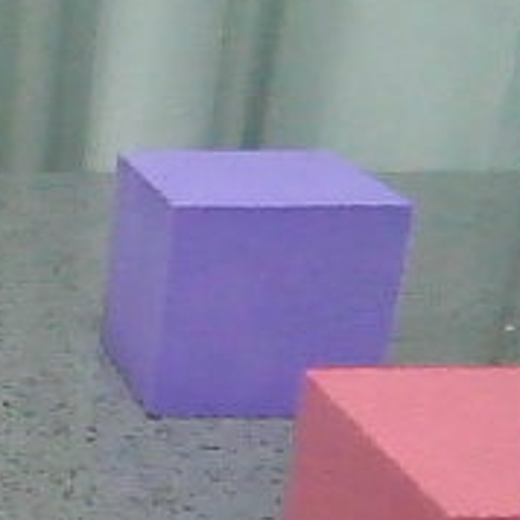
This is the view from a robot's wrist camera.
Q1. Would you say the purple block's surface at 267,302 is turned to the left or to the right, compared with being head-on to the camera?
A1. right

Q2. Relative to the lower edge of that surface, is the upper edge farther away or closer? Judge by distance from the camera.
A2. closer

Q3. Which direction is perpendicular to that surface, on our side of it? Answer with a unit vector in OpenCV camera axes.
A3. [0.29, 0.32, -0.90]

